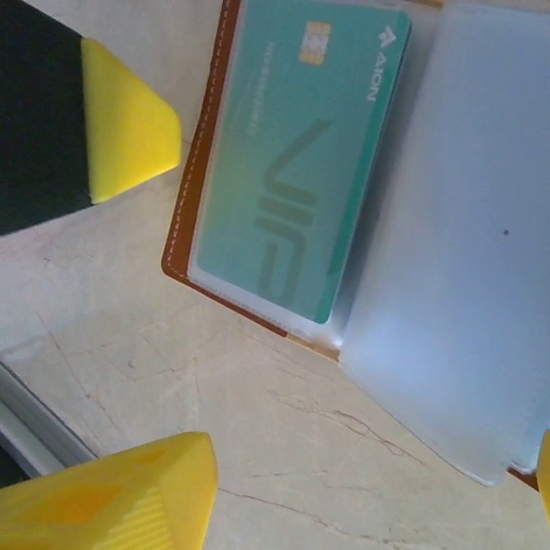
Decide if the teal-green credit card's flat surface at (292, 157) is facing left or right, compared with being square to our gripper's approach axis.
left
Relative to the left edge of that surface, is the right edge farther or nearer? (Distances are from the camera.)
nearer
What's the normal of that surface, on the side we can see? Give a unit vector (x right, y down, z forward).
(-0.62, 0.08, -0.78)
